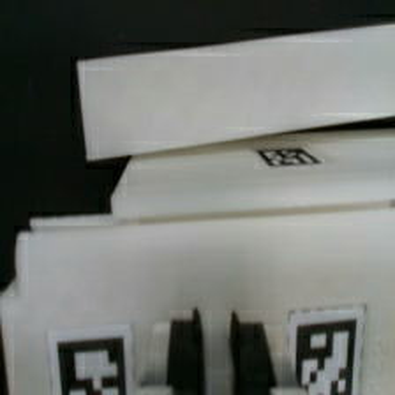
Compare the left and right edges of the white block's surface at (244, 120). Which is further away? Right.
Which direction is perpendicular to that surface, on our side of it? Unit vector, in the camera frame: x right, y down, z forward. (0.09, 0.23, -0.97)
